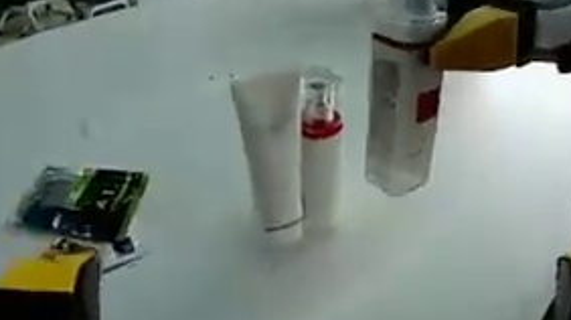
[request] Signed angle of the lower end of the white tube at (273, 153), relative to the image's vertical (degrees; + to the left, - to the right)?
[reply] -5
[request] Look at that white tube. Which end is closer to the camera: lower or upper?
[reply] the upper end
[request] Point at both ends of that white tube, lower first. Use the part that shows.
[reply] (280, 231) and (267, 73)
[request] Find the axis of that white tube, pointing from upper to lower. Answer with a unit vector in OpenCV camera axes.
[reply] x=0.05, y=0.82, z=0.56
